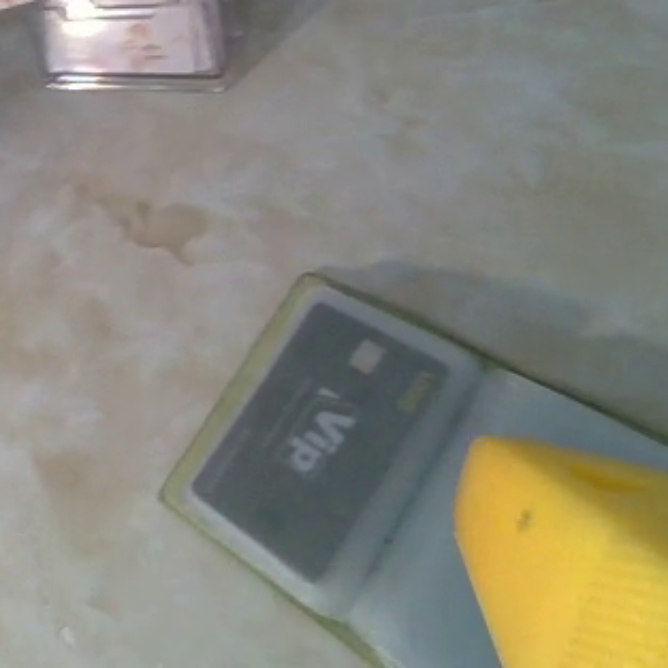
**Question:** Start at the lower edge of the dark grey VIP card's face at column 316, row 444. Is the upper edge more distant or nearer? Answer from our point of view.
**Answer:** more distant

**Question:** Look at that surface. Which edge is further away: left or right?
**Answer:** left

